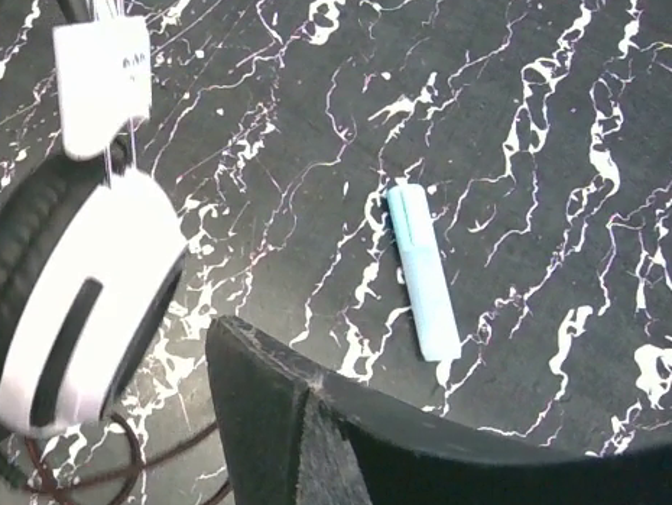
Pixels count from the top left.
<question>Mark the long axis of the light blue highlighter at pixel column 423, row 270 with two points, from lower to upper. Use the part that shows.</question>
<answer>column 444, row 360 and column 403, row 183</answer>
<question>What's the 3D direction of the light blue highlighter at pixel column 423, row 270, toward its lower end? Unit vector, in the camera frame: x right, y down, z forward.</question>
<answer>[0.19, 0.98, -0.12]</answer>
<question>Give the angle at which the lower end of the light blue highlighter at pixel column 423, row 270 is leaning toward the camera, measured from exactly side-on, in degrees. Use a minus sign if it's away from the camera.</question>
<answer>4</answer>
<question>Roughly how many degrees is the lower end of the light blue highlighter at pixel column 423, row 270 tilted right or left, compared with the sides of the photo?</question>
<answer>Right by 13 degrees</answer>
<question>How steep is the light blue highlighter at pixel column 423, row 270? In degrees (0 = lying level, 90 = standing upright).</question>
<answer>4 degrees</answer>
